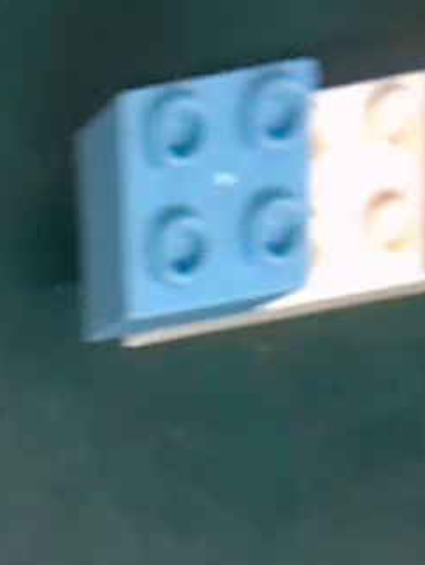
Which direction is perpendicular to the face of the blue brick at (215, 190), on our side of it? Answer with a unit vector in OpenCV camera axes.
x=0.32, y=-0.19, z=-0.93
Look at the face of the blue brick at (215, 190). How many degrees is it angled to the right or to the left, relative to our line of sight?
Right by 19°.
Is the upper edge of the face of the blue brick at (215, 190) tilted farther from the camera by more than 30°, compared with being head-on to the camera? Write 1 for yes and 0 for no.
0
